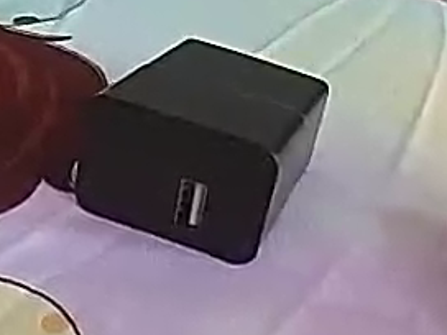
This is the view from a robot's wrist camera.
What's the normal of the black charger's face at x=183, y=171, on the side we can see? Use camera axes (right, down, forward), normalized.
[-0.33, 0.34, -0.88]
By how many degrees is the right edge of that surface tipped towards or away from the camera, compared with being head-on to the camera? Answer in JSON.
{"direction": "towards", "degrees": 23}
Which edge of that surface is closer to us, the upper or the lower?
Upper
